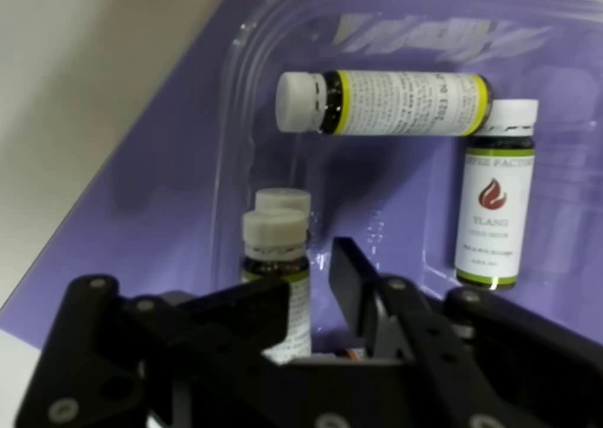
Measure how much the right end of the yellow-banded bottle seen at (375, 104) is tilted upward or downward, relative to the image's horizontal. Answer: 0°
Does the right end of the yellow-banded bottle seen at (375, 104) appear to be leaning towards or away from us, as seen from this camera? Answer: away from us
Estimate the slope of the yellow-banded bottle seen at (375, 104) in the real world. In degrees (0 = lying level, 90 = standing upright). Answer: 2°
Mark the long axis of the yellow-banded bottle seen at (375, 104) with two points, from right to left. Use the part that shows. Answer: (491, 104) and (275, 105)
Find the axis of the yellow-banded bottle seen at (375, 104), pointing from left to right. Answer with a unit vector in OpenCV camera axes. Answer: [0.94, -0.04, 0.34]
